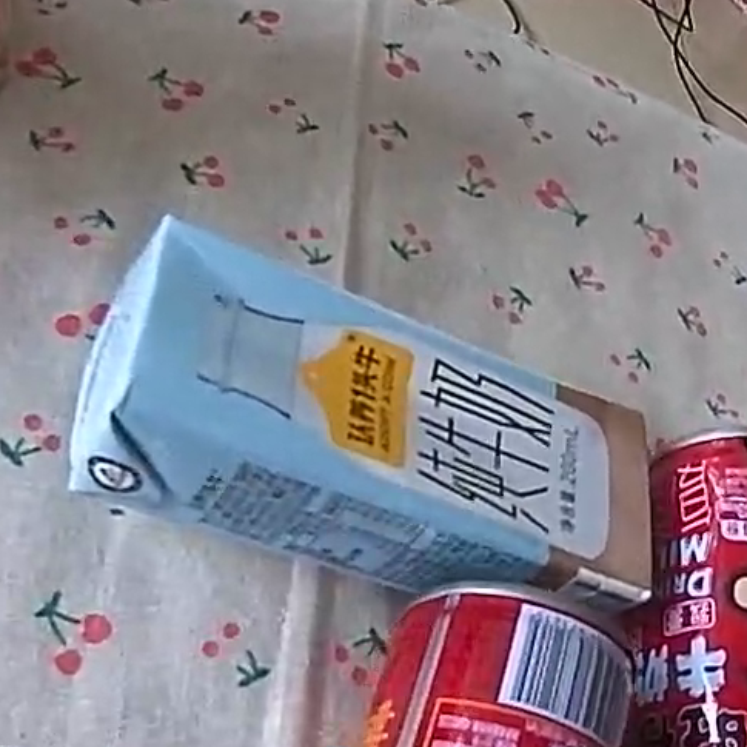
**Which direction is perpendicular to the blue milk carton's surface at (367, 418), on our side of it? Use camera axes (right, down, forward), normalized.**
x=0.49, y=-0.48, z=-0.73

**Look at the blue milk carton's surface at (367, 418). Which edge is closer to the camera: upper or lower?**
The lower edge.

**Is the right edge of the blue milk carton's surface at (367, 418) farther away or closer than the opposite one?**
Farther away.

